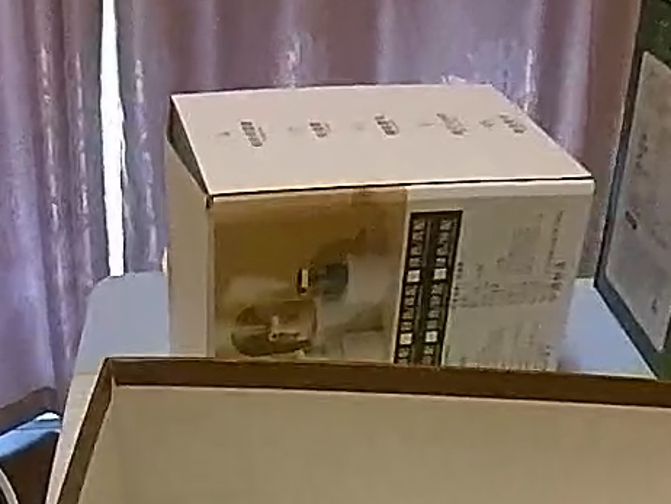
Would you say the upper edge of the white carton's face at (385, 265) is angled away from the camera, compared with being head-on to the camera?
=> No.
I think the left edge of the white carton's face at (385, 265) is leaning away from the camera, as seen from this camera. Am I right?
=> No.
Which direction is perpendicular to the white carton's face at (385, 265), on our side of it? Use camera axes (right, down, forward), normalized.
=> x=0.26, y=0.45, z=-0.85
